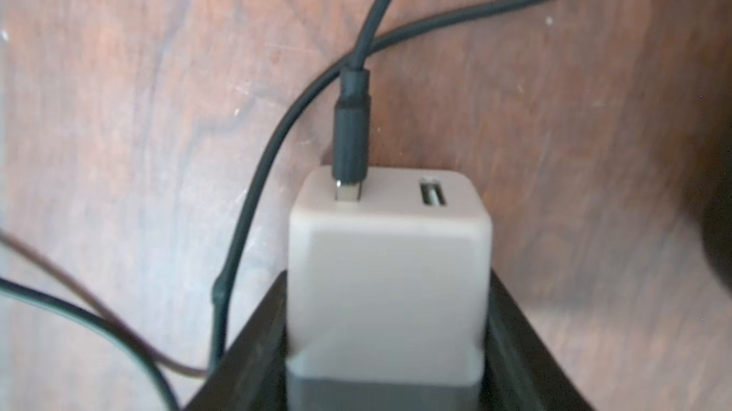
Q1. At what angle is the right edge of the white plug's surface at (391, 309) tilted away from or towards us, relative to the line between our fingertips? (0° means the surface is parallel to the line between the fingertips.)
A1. 1 deg away from us

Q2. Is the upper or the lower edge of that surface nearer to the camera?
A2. The upper edge

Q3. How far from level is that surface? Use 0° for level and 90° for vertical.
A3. 7 deg

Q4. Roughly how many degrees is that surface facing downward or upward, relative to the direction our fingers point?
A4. 23 deg upward

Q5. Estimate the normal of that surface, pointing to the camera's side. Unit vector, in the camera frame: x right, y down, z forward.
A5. x=-0.06, y=0.36, z=-0.93

